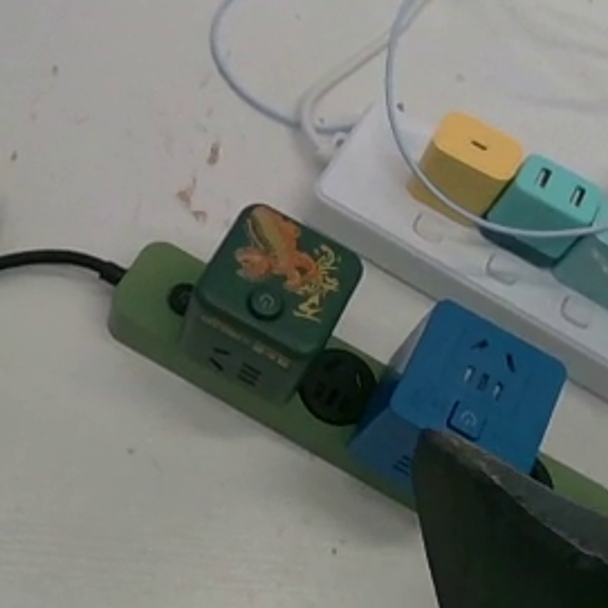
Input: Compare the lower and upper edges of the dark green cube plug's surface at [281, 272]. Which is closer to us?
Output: lower
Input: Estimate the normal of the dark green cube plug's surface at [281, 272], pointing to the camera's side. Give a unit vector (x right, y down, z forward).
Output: x=0.23, y=-0.43, z=-0.87
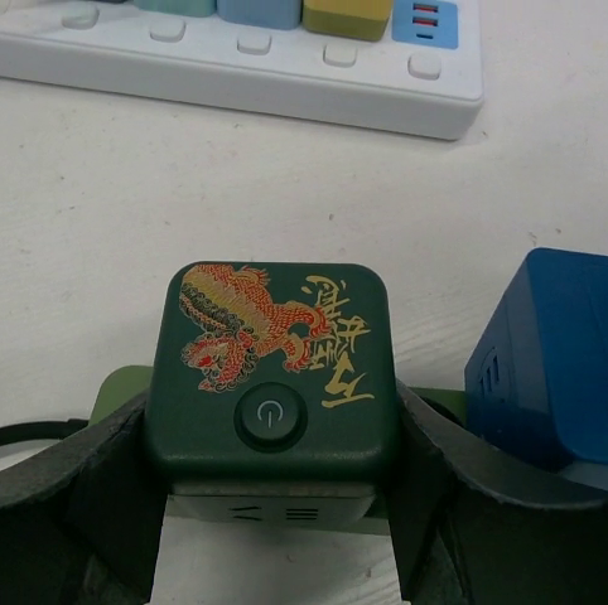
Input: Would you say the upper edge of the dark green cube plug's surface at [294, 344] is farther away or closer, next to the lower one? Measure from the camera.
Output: farther away
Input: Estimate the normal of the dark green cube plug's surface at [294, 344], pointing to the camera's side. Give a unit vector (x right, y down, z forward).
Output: x=0.02, y=-0.49, z=-0.87
